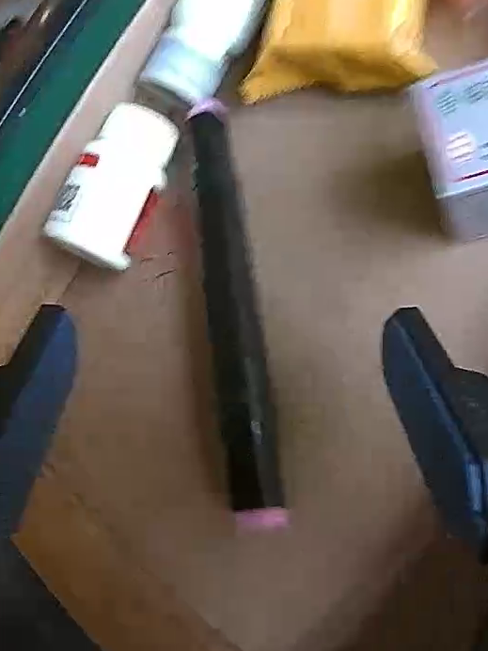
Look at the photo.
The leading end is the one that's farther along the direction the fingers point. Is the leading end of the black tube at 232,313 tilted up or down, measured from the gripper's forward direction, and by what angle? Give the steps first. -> Ends: upper 205,109; lower 260,515
Axis, lower to upper (right, down, forward): [-0.13, -0.94, 0.31]
Fingers: [-0.03, -0.51, 0.86]
Result: Up by 41°.
